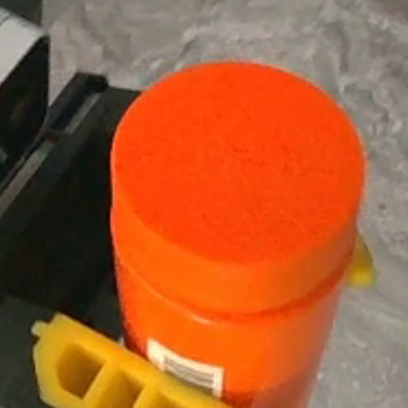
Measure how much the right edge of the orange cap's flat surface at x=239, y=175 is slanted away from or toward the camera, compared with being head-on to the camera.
4° away from the camera
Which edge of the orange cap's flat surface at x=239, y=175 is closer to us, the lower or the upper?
The lower edge
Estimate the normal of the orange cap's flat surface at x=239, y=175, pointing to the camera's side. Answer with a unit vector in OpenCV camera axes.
x=0.02, y=-0.49, z=-0.87
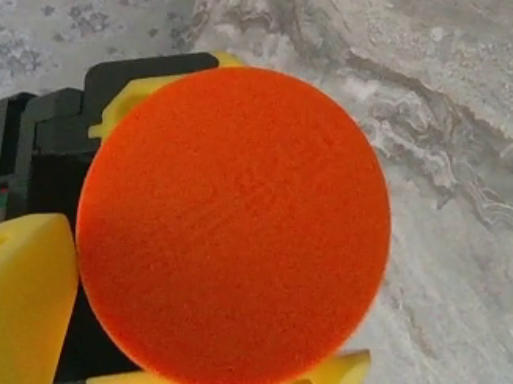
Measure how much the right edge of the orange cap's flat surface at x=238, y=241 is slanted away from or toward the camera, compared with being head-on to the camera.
3° toward the camera
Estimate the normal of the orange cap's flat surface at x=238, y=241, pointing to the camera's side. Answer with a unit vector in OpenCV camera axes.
x=-0.02, y=-0.08, z=-1.00
